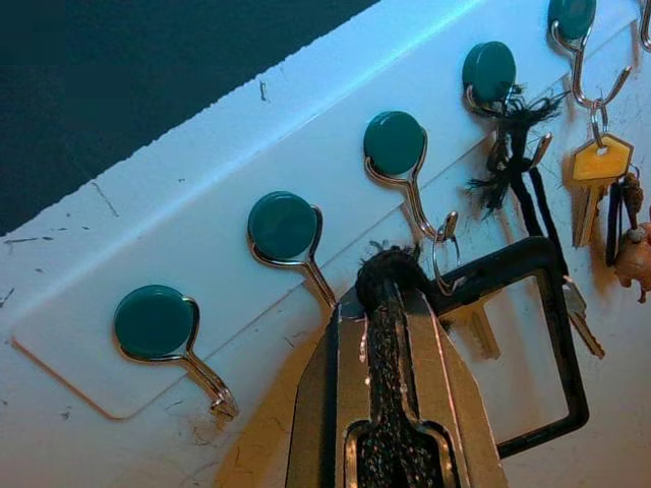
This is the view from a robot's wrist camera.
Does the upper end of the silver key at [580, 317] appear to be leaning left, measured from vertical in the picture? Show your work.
Ends: upper [564, 277]; lower [596, 359]
Result: Yes.
